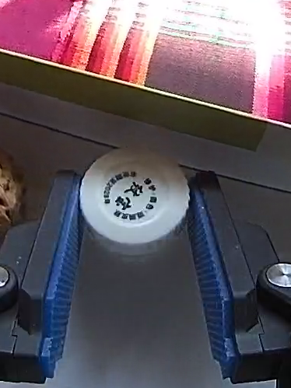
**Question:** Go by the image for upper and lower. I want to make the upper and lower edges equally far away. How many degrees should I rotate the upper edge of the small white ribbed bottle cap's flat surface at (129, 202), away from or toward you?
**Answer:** turn it 20° toward me

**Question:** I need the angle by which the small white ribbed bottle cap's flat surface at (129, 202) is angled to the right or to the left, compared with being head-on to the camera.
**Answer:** 2° to the left

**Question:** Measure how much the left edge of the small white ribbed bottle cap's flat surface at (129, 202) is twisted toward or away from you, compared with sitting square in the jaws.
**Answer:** 2° away from me

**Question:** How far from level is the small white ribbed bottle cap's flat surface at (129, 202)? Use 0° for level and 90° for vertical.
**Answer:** 2°

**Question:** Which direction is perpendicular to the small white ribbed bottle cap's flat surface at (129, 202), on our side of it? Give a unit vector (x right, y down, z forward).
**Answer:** x=0.00, y=-0.36, z=-0.93

